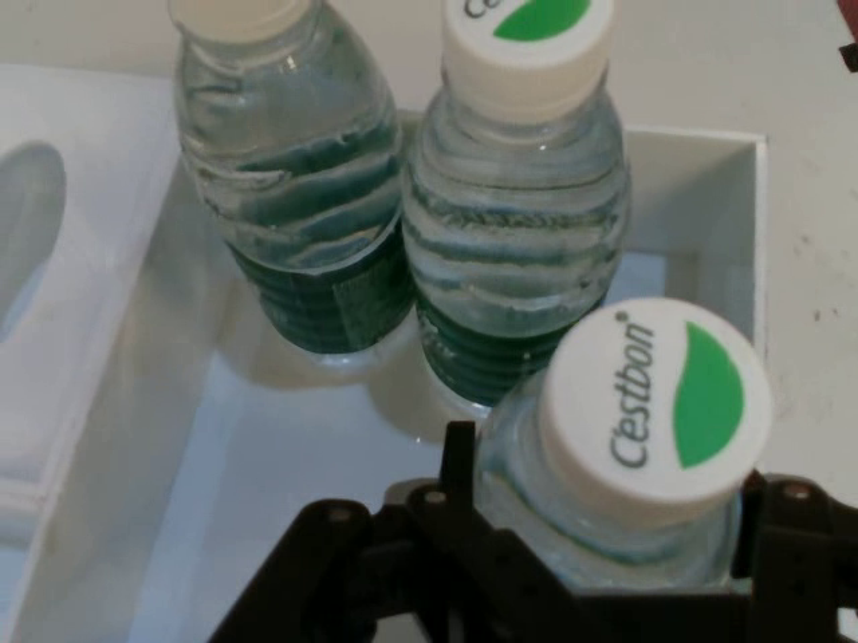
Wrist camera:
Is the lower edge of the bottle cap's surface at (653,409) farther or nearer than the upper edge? Nearer.
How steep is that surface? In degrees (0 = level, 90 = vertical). 6°.
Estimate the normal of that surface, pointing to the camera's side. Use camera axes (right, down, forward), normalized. [-0.04, -0.51, -0.86]
